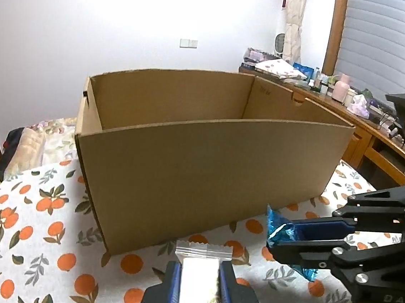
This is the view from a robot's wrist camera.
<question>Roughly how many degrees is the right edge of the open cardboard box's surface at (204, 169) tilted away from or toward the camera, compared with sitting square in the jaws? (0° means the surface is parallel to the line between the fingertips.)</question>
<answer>24° away.</answer>
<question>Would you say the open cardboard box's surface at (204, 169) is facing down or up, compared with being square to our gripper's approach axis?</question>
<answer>Down.</answer>
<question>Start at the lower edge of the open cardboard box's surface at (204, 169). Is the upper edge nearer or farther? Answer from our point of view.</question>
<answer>Nearer.</answer>
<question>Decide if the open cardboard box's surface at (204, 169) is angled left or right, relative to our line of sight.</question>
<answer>Right.</answer>
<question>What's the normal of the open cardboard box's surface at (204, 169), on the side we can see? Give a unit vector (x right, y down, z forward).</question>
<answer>[0.41, 0.52, -0.75]</answer>
